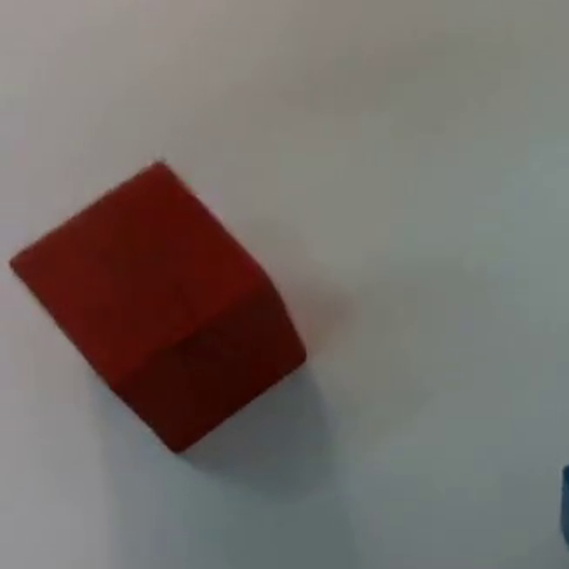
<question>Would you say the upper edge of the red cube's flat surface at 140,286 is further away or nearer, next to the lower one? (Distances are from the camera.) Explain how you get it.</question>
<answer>Normal (right, down, forward): x=-0.18, y=-0.52, z=-0.84
Result: Further away</answer>
